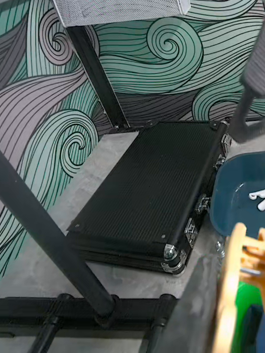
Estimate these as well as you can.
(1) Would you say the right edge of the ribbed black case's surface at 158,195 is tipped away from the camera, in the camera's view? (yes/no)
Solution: no
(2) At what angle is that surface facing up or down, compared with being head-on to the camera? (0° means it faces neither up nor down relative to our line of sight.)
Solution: up by 43 degrees
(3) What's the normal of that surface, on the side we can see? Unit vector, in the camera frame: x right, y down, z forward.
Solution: (-0.36, -0.69, -0.62)
